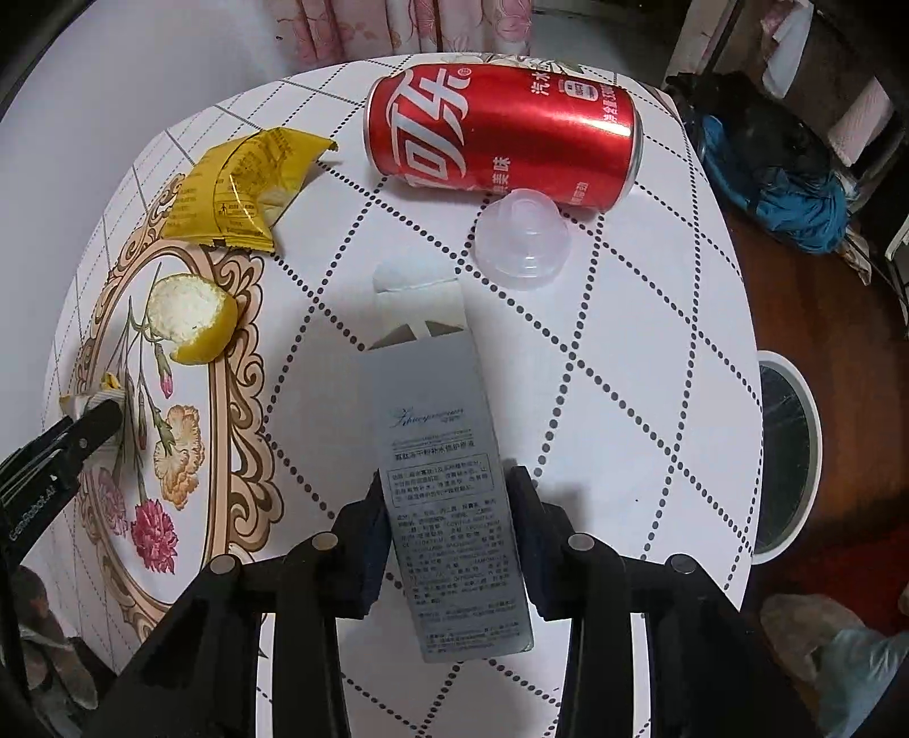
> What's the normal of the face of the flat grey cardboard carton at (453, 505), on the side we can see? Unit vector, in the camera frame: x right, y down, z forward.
[-0.06, -0.24, -0.97]
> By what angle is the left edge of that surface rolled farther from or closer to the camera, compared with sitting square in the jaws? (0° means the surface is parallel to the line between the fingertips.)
4° farther from the camera
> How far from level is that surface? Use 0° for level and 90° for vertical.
1°
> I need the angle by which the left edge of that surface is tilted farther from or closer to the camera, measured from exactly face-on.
4° farther from the camera
